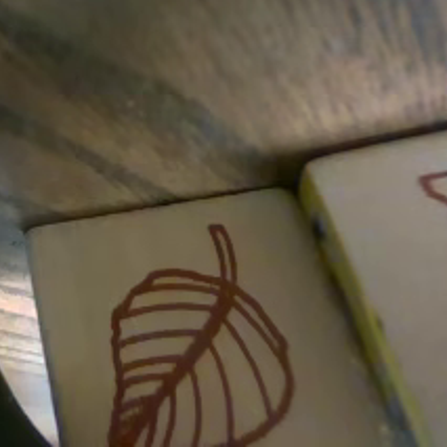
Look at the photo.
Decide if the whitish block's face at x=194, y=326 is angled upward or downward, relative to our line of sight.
Upward.
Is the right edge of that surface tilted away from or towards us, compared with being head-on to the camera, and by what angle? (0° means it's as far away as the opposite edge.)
3° away from us.
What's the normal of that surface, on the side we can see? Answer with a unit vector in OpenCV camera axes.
[0.08, -0.36, -0.93]
